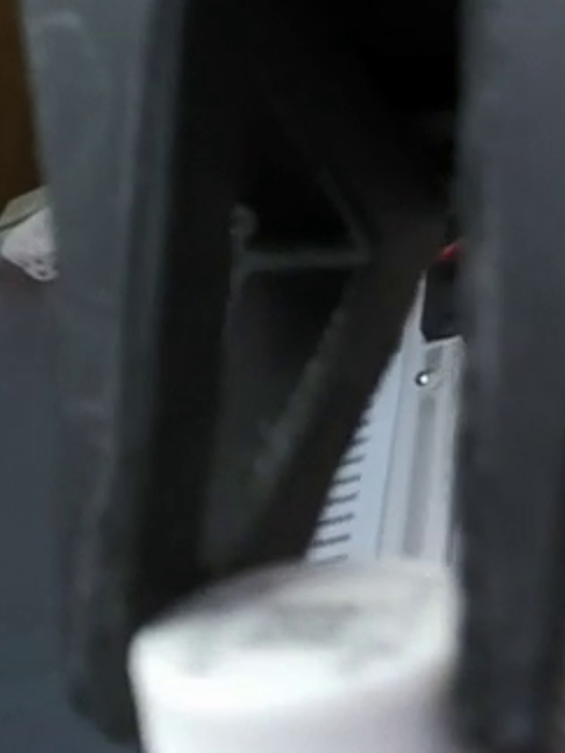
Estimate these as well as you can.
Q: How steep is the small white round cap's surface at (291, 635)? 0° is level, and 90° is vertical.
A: 26°
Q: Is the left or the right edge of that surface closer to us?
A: Right
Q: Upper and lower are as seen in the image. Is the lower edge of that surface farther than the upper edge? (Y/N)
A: N
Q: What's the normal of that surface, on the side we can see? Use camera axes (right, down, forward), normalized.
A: [-0.19, -0.94, -0.26]
